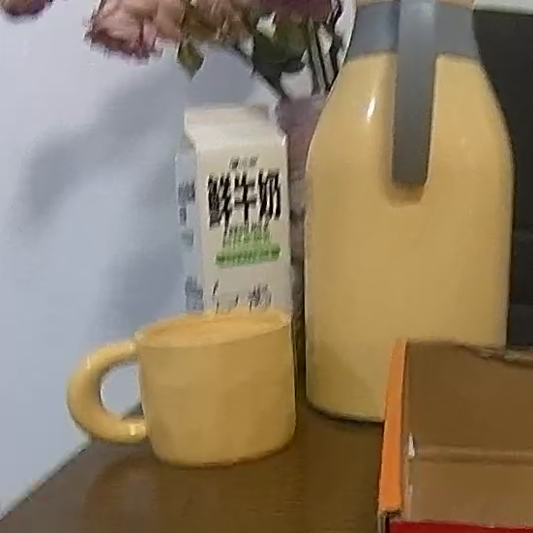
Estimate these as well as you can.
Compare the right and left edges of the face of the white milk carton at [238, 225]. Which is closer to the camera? left
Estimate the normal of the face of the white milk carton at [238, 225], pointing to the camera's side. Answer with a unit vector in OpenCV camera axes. [0.28, 0.05, -0.96]
